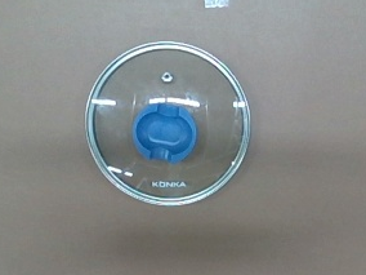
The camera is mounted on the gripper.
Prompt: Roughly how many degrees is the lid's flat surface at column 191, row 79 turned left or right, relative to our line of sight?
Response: left by 1 degree

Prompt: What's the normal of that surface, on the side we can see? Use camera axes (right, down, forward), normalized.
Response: x=-0.03, y=0.16, z=-0.99

